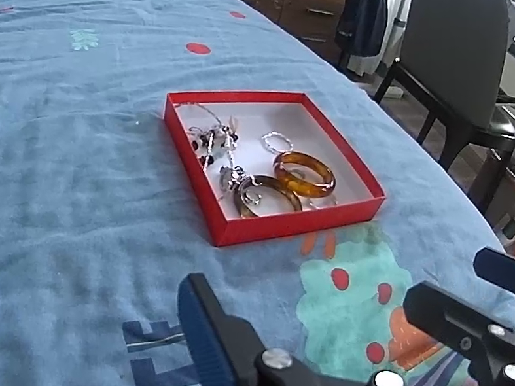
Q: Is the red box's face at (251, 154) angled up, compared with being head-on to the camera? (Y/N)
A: Y
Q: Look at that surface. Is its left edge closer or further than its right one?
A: closer
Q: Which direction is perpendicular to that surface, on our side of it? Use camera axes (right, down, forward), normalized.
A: (0.30, -0.70, -0.65)
